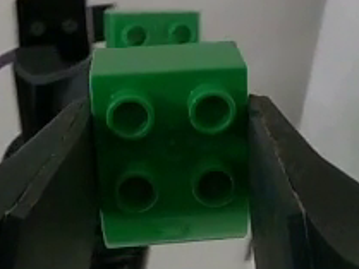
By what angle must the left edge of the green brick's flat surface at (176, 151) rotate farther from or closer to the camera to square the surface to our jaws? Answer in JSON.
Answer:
{"turn": "farther", "degrees": 1}
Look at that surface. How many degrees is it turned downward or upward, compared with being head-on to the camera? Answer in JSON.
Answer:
{"direction": "down", "degrees": 19}
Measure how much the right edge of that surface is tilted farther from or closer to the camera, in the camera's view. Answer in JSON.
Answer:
{"direction": "closer", "degrees": 2}
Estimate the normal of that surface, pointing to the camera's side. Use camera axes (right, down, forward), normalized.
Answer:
(-0.02, 0.30, -0.95)
